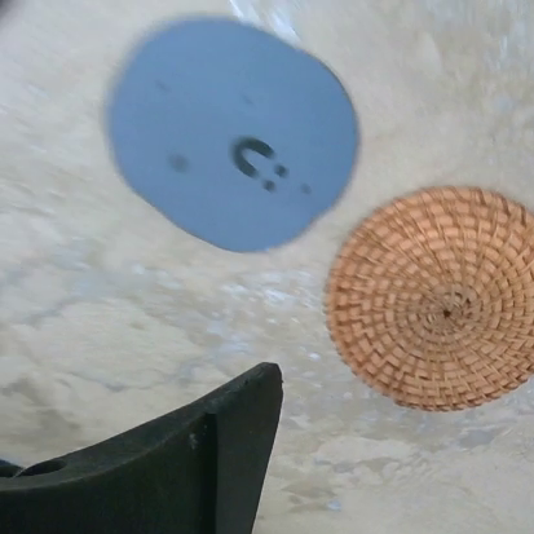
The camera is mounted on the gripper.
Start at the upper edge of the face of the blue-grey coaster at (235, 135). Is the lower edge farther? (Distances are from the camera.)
yes
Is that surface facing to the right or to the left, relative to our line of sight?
to the left
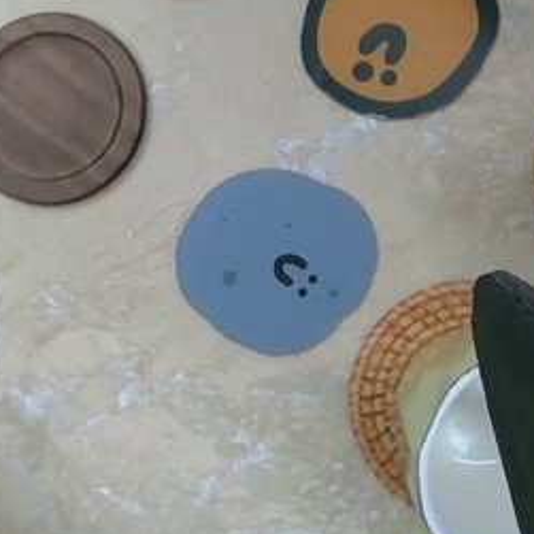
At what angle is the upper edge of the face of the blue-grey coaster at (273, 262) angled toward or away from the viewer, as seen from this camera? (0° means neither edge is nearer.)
2° toward the viewer
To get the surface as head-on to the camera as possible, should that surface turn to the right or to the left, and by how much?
turn it 2° to the right
